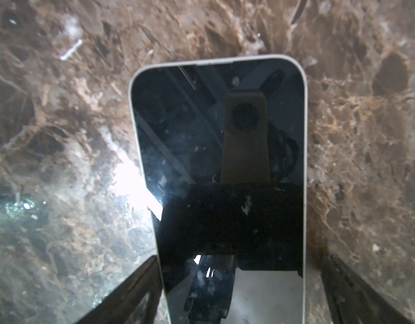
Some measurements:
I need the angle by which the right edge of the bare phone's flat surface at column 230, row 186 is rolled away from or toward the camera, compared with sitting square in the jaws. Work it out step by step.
Normal (right, down, forward): [-0.20, 0.19, -0.96]
Line between the fingertips: [0.98, 0.00, -0.18]
Result: toward the camera by 1°
